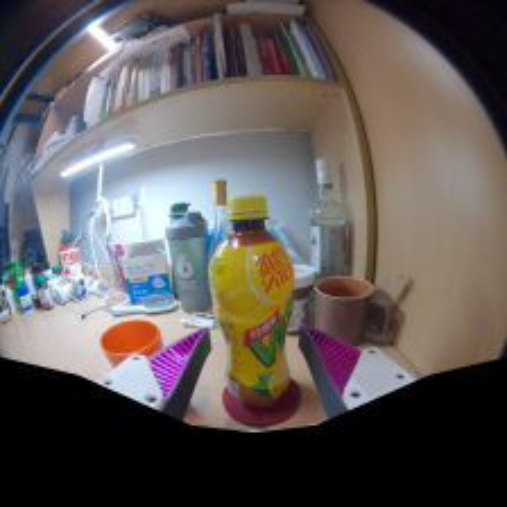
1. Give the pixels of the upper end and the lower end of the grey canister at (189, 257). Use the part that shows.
(183, 201) and (198, 312)
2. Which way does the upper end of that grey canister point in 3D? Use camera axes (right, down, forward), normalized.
x=-0.07, y=-0.98, z=-0.20
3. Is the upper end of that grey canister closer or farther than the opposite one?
closer
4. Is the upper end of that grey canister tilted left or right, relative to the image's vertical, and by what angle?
left by 7 degrees
